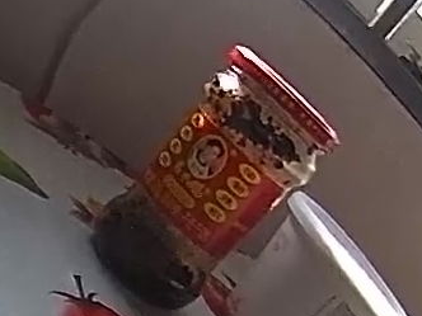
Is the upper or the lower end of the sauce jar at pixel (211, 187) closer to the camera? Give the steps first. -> Ends: upper (296, 90); lower (122, 285)
Axis, lower to upper (right, down, forward): x=0.66, y=-0.73, z=-0.15
Result: the upper end
